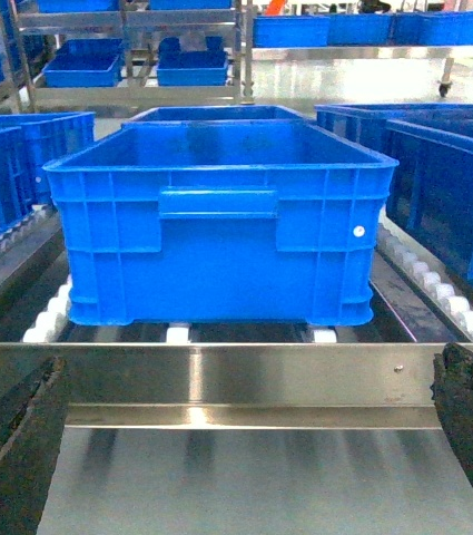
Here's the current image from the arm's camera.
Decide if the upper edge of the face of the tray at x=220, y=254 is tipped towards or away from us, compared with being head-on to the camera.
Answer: Towards us.
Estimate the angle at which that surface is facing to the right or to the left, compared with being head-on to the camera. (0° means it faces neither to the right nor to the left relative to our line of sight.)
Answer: 0 deg.
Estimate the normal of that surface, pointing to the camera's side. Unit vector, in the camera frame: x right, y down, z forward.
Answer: x=0.03, y=0.44, z=-0.90
